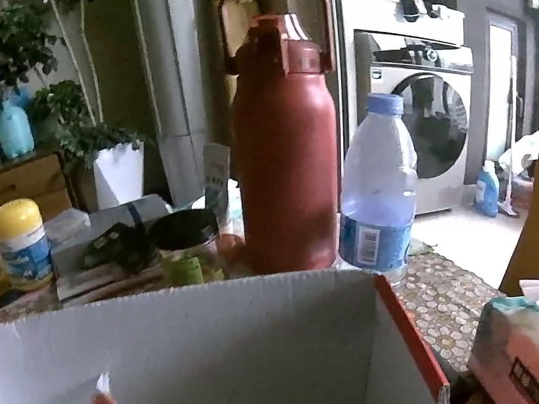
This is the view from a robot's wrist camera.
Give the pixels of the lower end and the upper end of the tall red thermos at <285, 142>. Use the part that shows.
<291, 273> and <275, 14>

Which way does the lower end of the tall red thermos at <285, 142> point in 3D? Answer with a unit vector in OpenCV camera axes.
x=0.05, y=0.96, z=0.28

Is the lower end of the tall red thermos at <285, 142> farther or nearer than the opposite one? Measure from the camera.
farther

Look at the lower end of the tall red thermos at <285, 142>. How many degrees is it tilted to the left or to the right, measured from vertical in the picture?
to the right by 4 degrees

